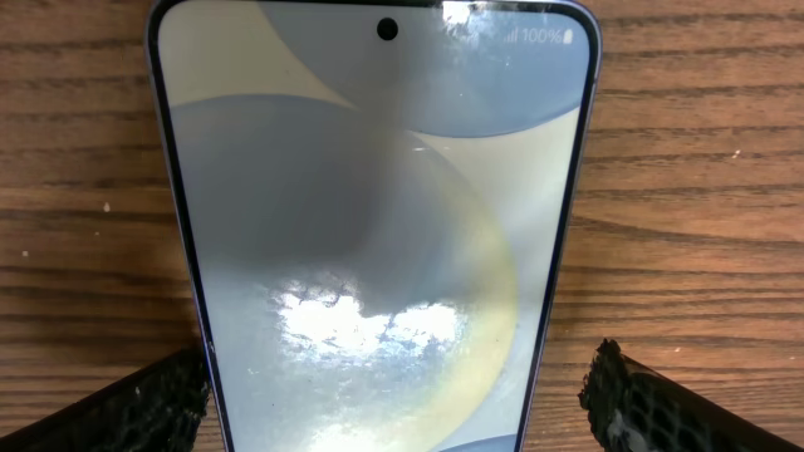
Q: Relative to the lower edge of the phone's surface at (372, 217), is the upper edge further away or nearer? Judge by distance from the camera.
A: nearer
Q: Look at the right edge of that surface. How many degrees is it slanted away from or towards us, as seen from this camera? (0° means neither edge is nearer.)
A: away by 2 deg
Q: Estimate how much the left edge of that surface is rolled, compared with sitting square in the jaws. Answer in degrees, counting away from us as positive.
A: -6
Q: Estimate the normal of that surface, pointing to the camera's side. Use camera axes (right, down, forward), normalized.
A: [0.09, 0.36, -0.93]
